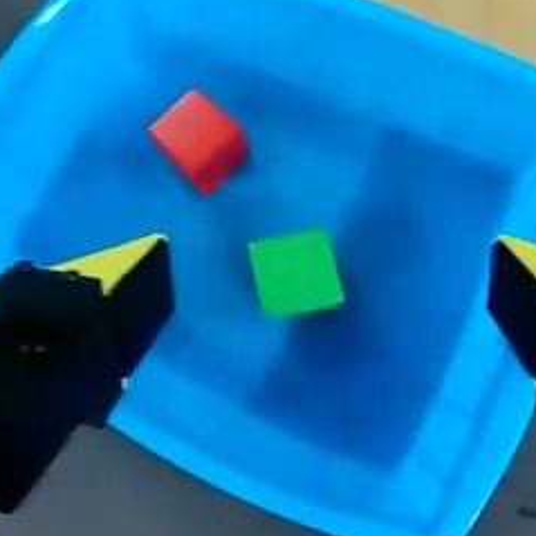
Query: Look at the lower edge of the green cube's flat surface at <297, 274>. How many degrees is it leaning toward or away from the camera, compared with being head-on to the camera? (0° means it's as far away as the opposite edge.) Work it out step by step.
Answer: Normal (right, down, forward): x=-0.06, y=-0.09, z=-0.99
Result: 4° toward
